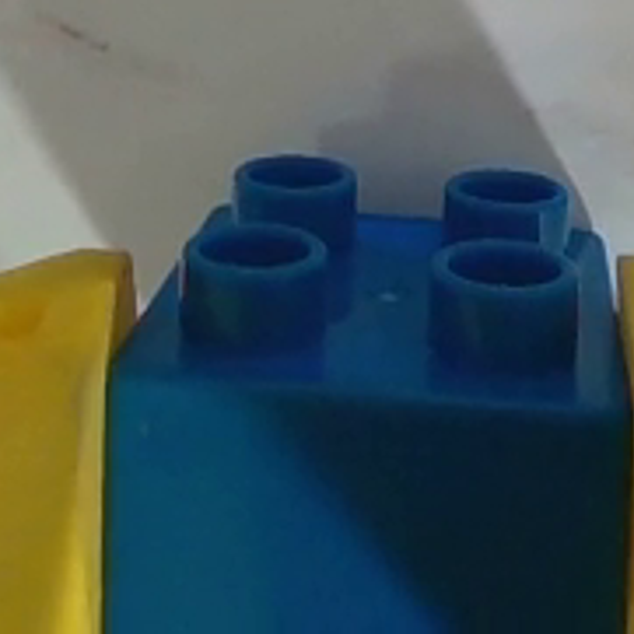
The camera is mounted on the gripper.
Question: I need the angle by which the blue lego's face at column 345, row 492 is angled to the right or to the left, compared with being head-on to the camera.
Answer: 7° left

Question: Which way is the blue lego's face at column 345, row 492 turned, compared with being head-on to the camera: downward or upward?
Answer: Down

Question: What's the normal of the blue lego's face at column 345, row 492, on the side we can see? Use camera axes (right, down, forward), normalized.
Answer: [-0.13, 0.32, -0.94]

